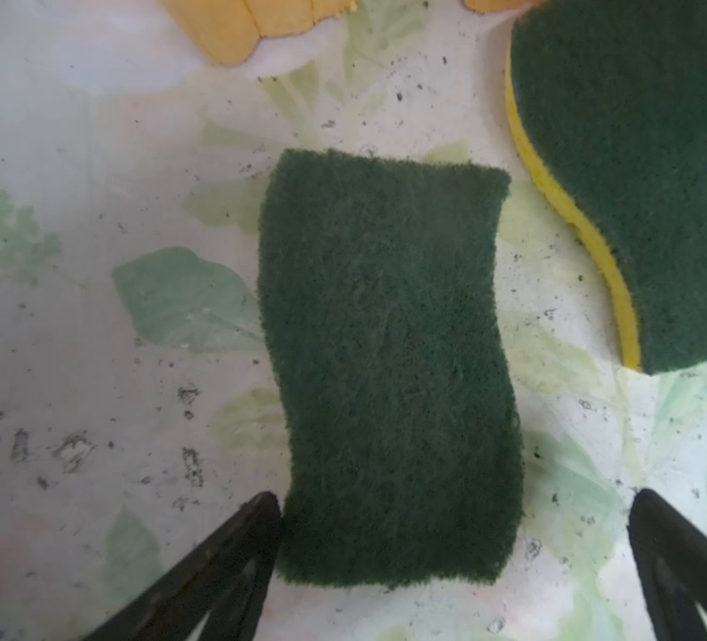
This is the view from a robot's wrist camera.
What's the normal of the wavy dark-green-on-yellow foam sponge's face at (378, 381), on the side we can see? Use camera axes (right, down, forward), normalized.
(-0.21, -0.01, -0.98)
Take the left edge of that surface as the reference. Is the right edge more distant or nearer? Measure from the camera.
nearer
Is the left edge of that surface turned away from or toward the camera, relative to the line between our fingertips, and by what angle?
3 deg toward
